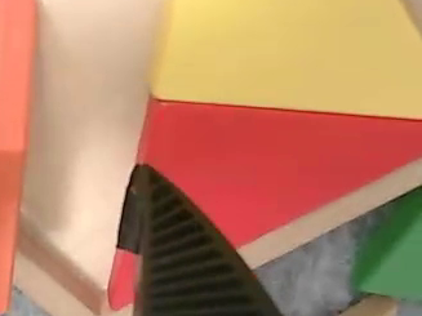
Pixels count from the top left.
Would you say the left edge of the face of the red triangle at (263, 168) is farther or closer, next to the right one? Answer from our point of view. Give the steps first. Normal (right, down, forward): [0.22, 0.58, -0.78]
Result: Closer
